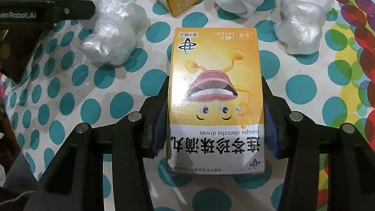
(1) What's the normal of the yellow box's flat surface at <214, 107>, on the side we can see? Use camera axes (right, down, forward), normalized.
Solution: (-0.15, -0.12, -0.98)
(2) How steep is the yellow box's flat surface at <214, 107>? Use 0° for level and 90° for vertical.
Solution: 8 degrees
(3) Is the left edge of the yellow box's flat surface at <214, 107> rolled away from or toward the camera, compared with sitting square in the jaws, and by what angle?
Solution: 1 degree away from the camera
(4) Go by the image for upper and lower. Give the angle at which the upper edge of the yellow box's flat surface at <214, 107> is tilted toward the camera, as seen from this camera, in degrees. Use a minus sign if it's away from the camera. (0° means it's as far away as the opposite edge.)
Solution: -6
